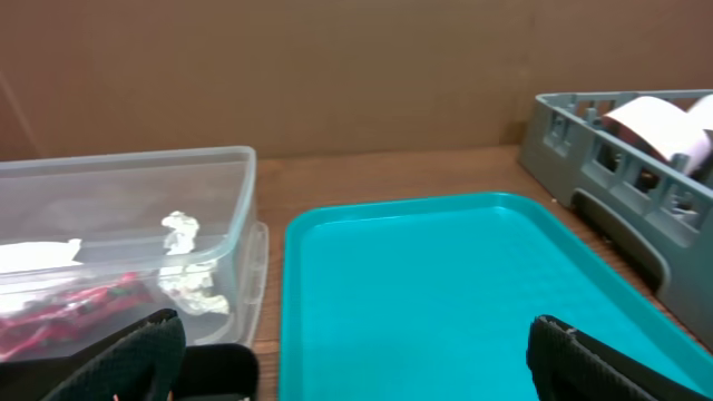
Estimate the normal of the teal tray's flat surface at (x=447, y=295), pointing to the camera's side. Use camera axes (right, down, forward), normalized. (-0.03, -0.86, -0.51)
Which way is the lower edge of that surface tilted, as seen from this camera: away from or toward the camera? Toward
